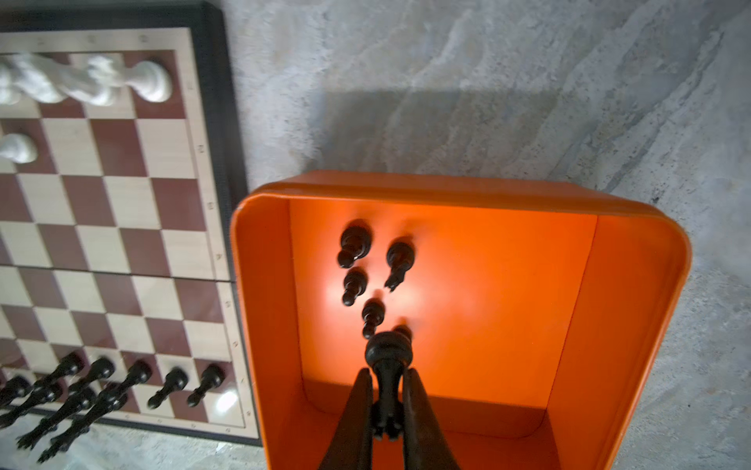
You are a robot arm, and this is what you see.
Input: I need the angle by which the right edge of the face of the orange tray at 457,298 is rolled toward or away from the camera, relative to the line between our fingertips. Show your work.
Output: Normal (right, down, forward): x=-0.14, y=0.32, z=-0.94
Line between the fingertips: x=1.00, y=0.00, z=-0.03
Result: toward by 7 deg
